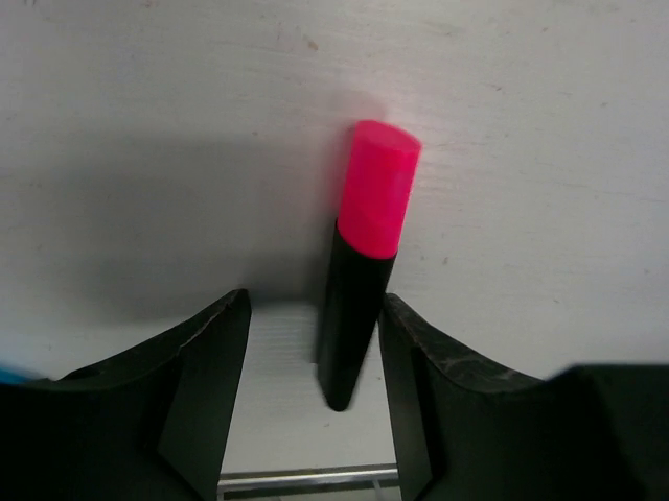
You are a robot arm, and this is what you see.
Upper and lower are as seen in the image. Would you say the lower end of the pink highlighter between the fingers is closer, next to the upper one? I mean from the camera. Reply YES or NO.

NO

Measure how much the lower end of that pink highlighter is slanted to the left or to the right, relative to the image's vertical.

Left by 12 deg

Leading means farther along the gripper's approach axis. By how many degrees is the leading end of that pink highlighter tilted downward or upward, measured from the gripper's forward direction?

Up by 73 deg

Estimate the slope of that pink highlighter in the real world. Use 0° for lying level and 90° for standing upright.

3 deg

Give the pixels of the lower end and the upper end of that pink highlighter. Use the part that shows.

(330, 409) and (389, 123)

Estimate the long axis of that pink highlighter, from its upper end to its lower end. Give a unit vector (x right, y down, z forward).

(-0.13, 0.83, 0.55)

